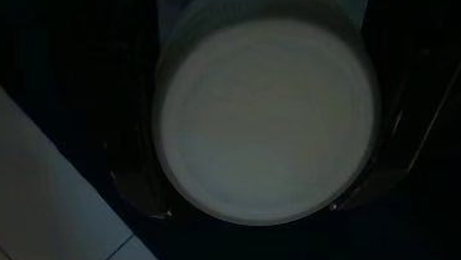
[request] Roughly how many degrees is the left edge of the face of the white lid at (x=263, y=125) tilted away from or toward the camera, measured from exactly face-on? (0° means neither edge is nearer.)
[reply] toward by 7°
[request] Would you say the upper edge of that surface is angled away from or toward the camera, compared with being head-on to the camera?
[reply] toward
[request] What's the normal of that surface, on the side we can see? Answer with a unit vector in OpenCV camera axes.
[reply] x=0.05, y=0.35, z=-0.94
